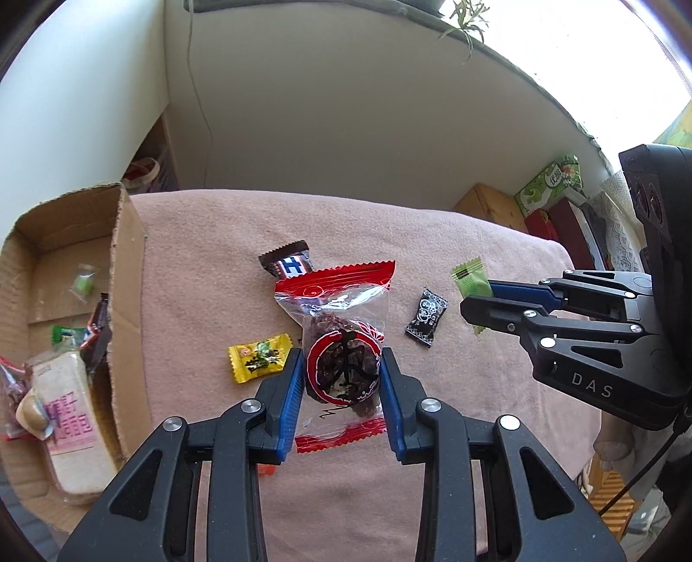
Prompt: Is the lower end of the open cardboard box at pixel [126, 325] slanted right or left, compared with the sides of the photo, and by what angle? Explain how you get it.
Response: Ends: lower [150, 456]; upper [136, 193]
Result: right by 3°

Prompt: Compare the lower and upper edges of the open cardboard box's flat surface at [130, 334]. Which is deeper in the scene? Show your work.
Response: Normal (right, down, forward): x=0.89, y=-0.08, z=0.46
Result: the upper edge

